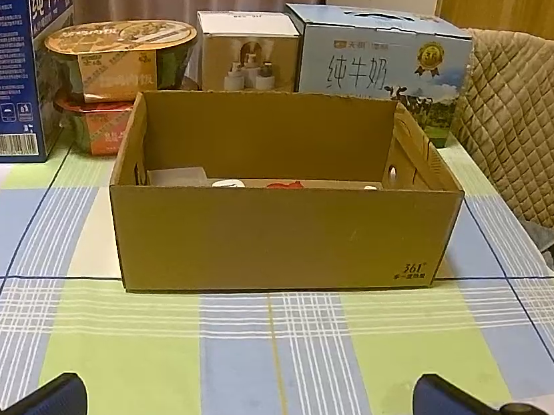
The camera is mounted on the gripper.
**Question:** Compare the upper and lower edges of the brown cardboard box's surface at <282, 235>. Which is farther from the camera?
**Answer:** Lower

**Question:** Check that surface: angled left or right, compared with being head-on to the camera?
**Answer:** Right

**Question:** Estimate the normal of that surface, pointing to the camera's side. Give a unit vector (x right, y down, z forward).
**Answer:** [0.11, 0.60, -0.79]

